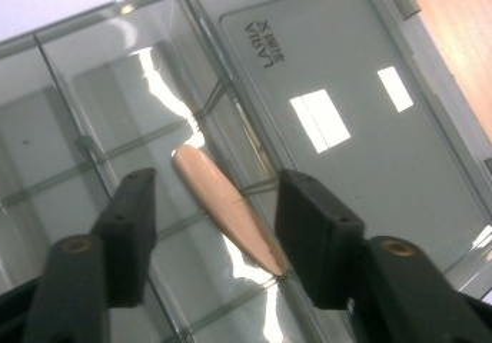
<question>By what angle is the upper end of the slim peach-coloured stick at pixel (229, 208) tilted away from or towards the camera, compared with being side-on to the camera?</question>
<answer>towards the camera by 6°</answer>
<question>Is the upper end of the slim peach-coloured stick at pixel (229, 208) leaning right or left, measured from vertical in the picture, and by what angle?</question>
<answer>left by 40°</answer>
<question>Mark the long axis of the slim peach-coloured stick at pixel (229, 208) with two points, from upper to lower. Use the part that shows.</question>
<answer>(179, 147) and (282, 273)</answer>
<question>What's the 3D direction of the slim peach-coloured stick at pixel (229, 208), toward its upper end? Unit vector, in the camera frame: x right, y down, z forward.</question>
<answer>[-0.64, -0.77, -0.04]</answer>
